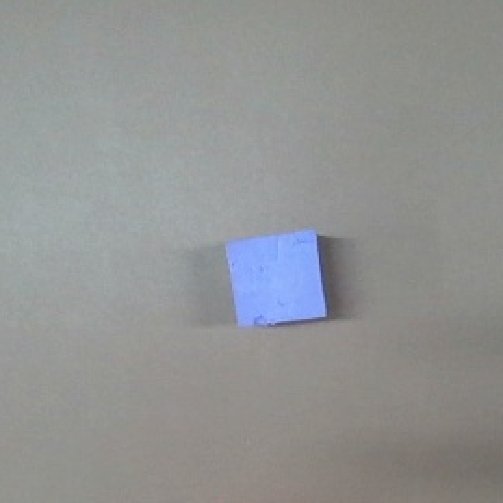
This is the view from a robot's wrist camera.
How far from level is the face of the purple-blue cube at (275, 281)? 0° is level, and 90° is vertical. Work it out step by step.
Normal (right, down, forward): [-0.08, -0.01, -1.00]
Up: [-0.11, -0.02, -0.99]
Result: 1 deg

